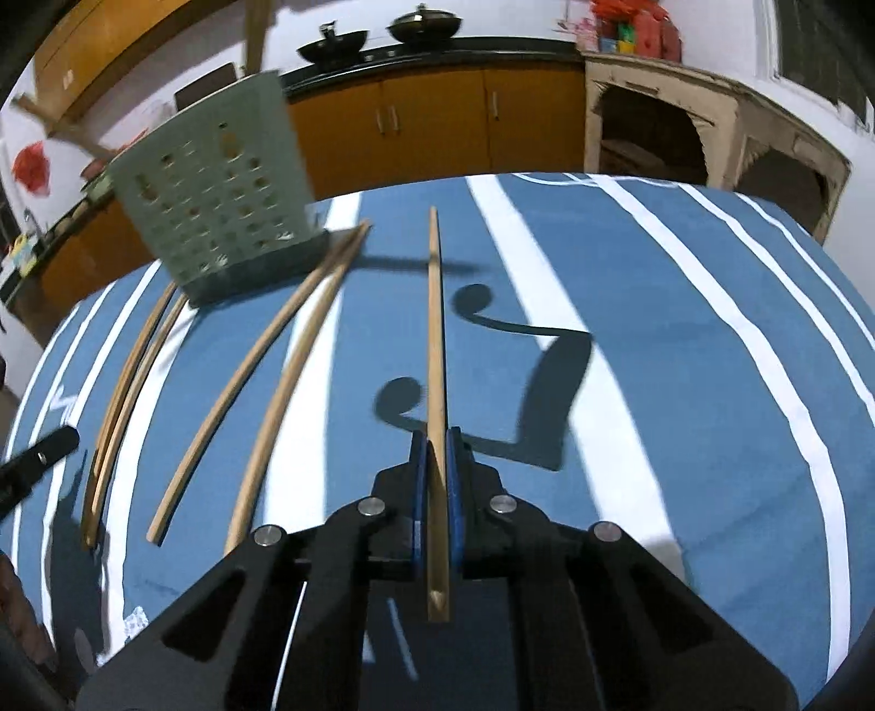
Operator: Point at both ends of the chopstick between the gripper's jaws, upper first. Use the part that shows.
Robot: (x=433, y=206) and (x=440, y=622)
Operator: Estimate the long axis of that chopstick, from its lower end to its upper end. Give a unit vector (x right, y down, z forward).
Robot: [-0.01, -0.75, 0.66]
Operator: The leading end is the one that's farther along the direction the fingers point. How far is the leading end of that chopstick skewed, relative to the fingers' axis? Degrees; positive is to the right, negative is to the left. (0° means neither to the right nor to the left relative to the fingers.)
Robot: -1
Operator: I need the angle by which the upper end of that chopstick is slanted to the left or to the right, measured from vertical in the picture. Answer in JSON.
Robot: {"direction": "left", "degrees": 1}
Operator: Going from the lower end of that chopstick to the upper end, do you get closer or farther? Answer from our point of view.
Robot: Farther.
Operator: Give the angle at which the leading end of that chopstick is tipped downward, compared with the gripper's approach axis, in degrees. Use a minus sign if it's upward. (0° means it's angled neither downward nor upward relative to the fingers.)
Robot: -34
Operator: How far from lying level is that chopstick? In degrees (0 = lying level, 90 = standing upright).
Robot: 2°.
